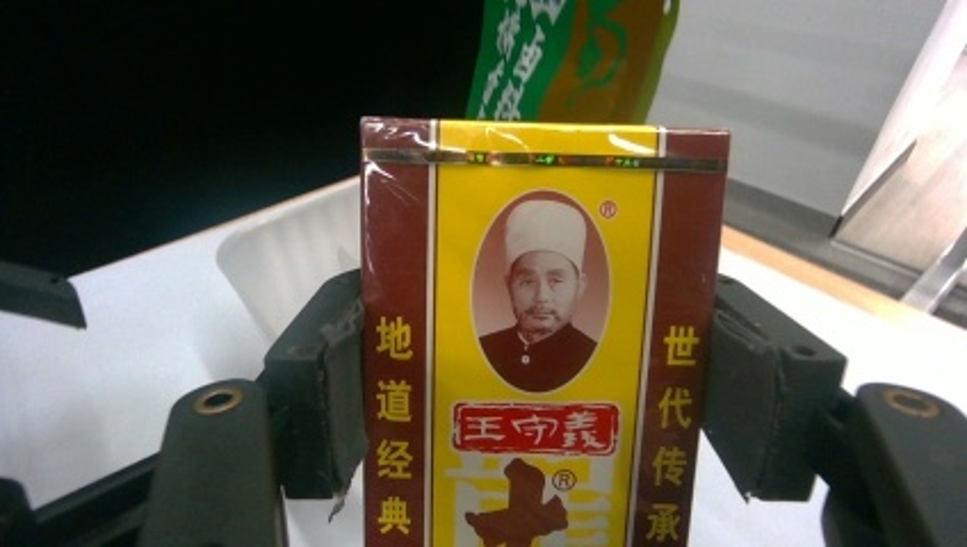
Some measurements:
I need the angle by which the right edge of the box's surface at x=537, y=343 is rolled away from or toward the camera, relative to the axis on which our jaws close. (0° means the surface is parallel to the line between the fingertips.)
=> 0 degrees
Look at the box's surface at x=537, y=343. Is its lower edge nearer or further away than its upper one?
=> further away
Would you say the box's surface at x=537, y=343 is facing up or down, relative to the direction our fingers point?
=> up
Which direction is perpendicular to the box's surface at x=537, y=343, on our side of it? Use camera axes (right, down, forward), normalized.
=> x=0.00, y=0.15, z=-0.99
